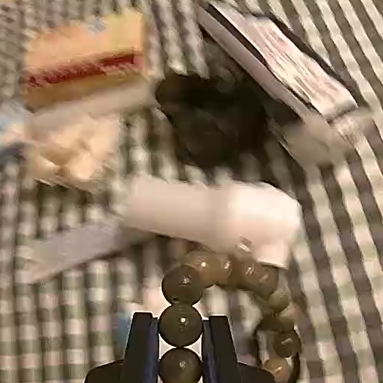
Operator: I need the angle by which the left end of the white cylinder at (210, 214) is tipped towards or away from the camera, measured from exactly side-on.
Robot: away from the camera by 14°
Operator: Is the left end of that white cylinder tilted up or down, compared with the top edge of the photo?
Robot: up
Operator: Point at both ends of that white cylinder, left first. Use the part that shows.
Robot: (121, 200) and (299, 229)
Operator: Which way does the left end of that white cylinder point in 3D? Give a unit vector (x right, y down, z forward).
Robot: [-0.95, -0.14, 0.28]
